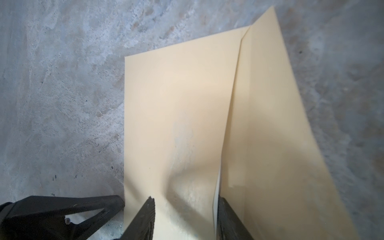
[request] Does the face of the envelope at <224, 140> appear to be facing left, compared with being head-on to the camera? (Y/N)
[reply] Y
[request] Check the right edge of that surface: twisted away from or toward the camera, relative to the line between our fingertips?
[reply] toward
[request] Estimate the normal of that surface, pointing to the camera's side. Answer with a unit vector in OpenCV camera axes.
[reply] [-0.37, -0.05, -0.93]
